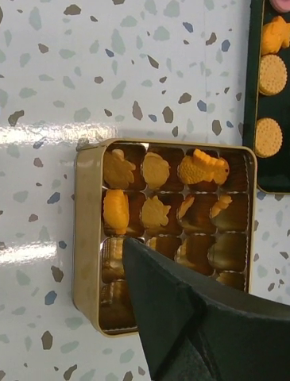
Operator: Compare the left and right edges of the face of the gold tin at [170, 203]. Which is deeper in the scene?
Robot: the right edge
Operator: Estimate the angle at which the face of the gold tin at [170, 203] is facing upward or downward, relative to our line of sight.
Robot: 8 deg downward
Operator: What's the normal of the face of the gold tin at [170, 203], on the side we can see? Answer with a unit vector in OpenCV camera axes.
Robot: (0.54, 0.07, -0.84)
